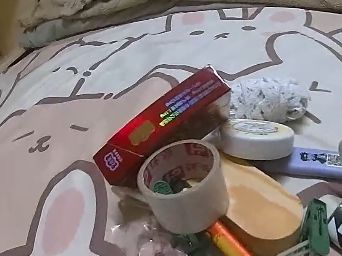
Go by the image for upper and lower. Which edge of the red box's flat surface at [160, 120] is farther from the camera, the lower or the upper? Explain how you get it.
Normal (right, down, forward): (-0.19, -0.29, -0.94)
Result: upper
